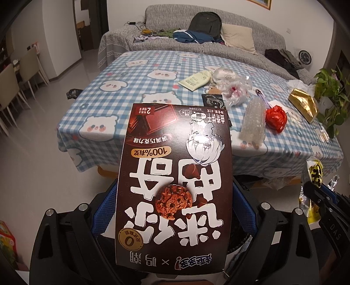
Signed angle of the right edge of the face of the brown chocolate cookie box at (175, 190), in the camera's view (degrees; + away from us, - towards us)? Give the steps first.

Normal (right, down, forward): x=0.03, y=-0.42, z=-0.91
Result: 2

